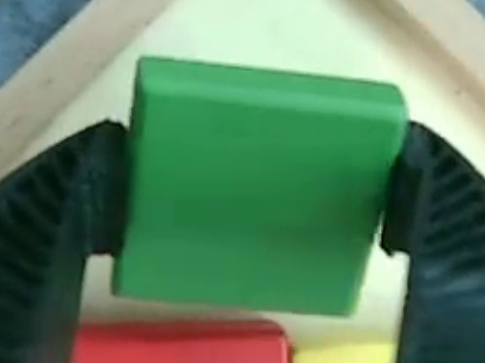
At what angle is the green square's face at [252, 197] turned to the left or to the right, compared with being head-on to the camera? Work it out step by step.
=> Normal (right, down, forward): (0.09, 0.55, -0.83)
Result: right by 7 degrees
